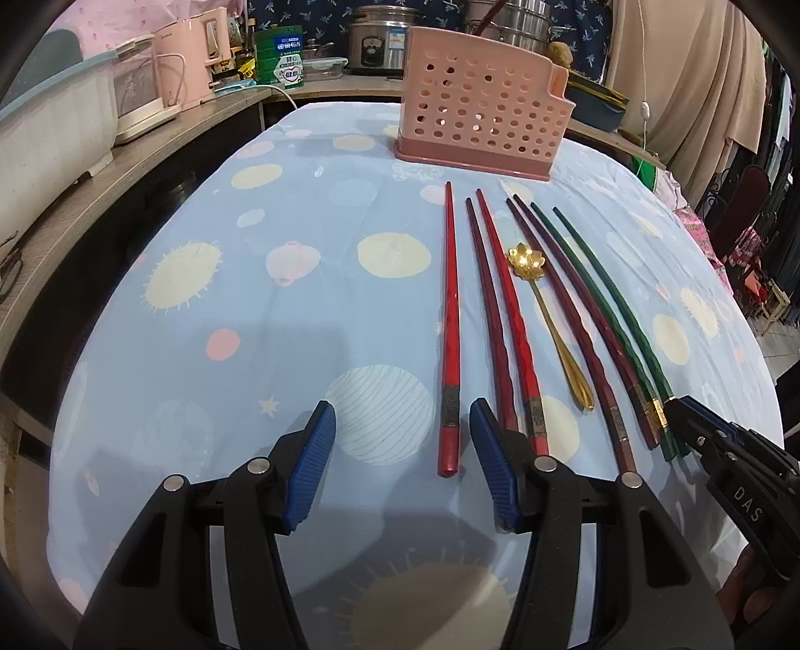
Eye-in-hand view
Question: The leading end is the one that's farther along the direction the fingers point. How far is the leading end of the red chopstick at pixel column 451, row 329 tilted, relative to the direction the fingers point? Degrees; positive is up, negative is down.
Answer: 37

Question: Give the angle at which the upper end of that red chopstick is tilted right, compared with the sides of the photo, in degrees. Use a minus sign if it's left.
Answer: 0

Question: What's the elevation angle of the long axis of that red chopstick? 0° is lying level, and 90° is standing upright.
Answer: 0°

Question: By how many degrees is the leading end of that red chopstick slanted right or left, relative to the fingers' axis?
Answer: 7° right

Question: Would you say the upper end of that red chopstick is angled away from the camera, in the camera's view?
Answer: Yes

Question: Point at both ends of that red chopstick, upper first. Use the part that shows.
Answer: column 447, row 181 and column 447, row 477

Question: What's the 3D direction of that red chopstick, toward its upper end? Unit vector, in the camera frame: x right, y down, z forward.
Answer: [0.10, -0.79, 0.61]

